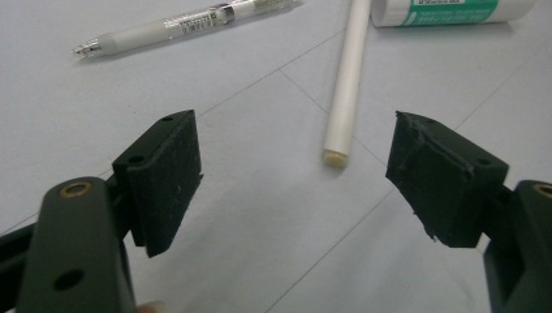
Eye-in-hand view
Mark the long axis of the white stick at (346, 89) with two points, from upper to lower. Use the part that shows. (362, 0) and (332, 167)
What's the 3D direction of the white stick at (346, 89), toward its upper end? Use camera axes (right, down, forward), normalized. [0.25, -0.85, 0.47]
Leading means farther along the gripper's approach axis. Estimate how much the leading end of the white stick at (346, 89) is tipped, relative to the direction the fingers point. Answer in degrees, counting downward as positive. -43
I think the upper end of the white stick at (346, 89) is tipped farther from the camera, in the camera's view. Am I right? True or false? True.
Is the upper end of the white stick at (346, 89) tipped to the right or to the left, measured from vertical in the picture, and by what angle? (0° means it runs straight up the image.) To the right by 10 deg.
